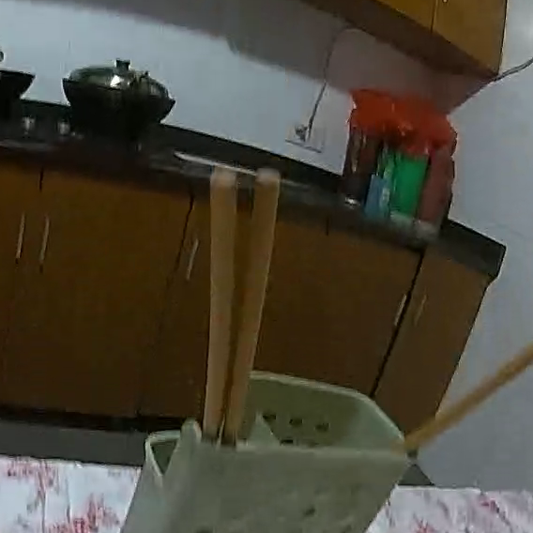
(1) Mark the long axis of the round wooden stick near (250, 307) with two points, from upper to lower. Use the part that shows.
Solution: (264, 169) and (227, 444)
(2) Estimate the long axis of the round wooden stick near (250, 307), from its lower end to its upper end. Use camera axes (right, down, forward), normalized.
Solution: [0.13, -0.78, -0.61]
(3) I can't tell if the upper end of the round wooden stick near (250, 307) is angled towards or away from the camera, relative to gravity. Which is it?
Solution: Towards
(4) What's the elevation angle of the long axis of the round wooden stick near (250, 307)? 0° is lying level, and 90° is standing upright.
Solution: 62 deg
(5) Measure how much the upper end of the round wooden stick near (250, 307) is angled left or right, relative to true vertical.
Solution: Left by 8 deg
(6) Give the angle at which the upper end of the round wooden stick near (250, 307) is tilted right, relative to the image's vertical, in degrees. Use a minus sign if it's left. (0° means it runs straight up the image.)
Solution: 8
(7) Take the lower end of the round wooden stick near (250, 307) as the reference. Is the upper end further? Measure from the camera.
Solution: No
